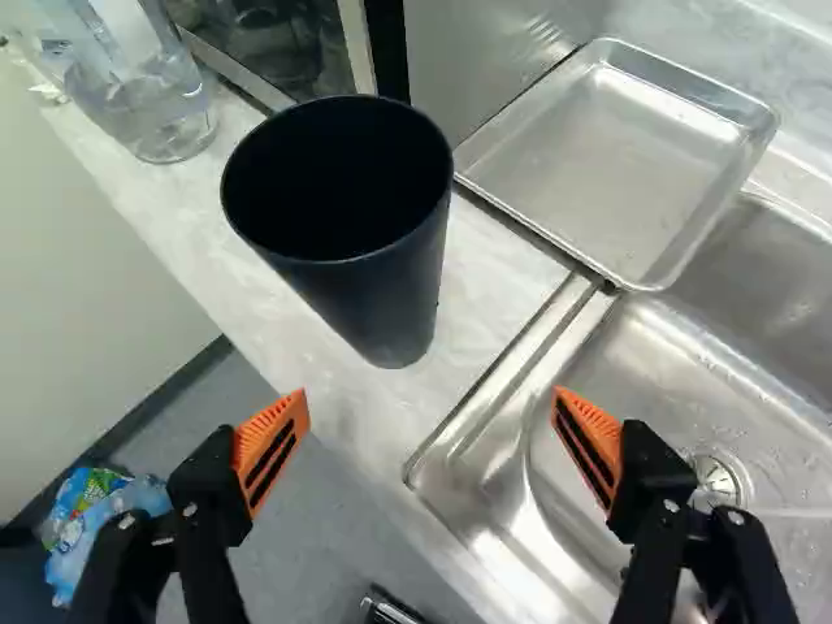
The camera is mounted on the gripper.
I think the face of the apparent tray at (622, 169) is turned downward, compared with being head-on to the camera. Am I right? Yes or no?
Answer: No
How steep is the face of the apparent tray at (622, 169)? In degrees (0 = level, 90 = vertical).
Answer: 3 degrees
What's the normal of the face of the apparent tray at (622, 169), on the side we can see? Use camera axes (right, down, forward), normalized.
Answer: x=-0.09, y=-0.43, z=-0.90
